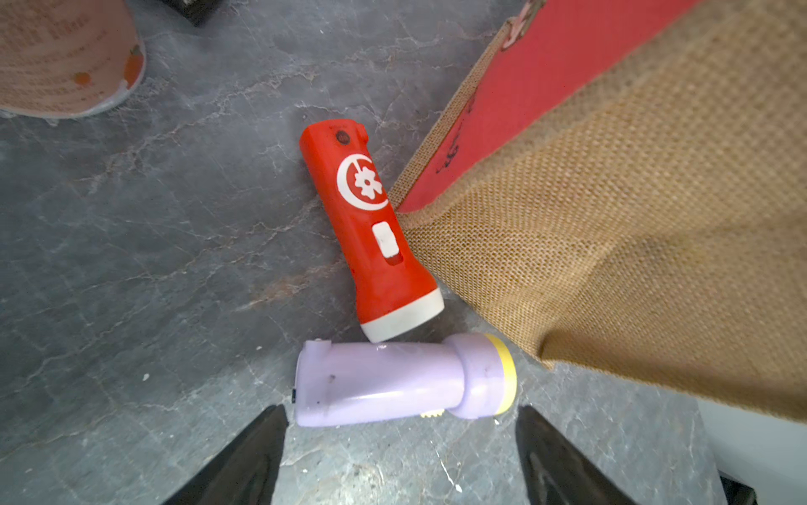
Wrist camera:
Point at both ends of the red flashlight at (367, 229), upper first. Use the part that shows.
(323, 120) and (408, 330)
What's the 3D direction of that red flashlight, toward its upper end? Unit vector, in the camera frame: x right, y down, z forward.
x=-0.40, y=-0.91, z=0.11
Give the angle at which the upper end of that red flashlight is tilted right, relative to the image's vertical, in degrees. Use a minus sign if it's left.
-22
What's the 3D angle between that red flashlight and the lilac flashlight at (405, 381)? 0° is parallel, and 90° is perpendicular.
66°.
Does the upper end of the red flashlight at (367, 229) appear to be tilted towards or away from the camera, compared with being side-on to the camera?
Away.
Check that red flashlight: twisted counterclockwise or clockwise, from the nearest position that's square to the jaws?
Counterclockwise.
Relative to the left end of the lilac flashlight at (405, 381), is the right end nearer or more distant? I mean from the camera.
More distant.
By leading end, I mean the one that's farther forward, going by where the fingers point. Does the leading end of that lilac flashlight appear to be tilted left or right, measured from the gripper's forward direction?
Right.
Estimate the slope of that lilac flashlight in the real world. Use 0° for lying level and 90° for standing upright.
4°.
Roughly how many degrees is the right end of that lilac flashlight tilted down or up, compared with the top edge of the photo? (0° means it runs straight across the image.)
Up by 4°.
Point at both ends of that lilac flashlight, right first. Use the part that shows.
(515, 373) and (294, 389)
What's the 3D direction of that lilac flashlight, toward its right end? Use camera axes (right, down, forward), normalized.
x=0.93, y=0.09, z=0.37
